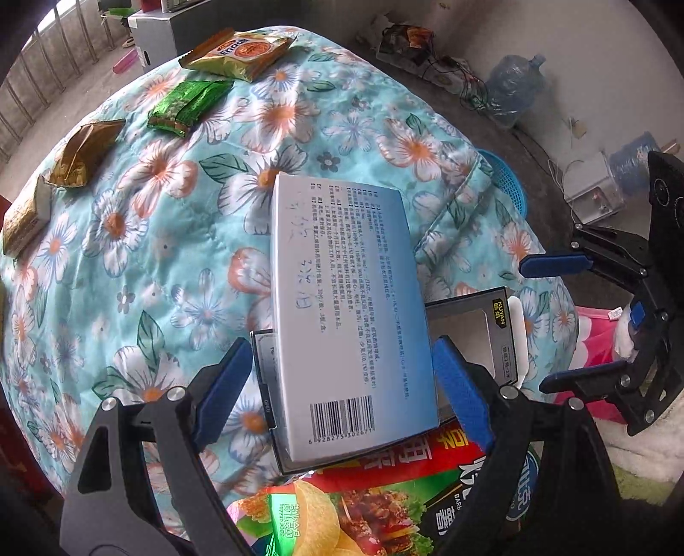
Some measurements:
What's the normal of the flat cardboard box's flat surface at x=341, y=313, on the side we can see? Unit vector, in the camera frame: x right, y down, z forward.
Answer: x=0.29, y=-0.33, z=-0.90
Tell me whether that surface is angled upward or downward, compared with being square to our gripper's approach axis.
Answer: up
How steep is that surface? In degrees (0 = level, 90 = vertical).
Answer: 10°
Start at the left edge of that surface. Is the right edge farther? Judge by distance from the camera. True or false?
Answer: true
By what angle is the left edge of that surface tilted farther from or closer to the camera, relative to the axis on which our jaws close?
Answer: 16° closer
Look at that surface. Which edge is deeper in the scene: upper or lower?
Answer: upper
